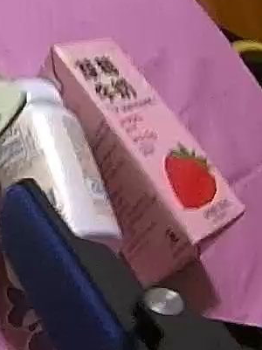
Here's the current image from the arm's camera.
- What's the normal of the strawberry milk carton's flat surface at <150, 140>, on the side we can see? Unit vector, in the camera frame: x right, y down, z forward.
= [0.50, -0.60, -0.62]
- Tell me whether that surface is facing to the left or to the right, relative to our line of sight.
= right
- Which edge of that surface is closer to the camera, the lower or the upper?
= lower
